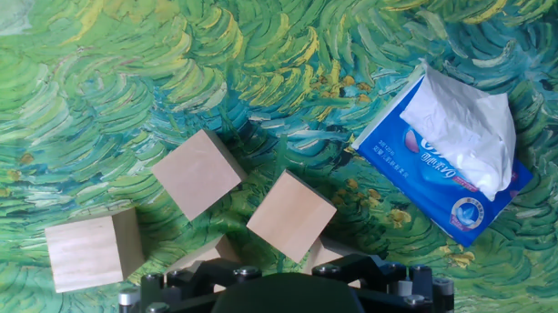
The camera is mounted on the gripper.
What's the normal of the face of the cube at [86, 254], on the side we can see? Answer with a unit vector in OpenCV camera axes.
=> (-0.03, 0.03, -1.00)
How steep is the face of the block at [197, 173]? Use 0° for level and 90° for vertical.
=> 2 deg
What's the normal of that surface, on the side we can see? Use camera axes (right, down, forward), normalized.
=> (-0.03, 0.05, -1.00)
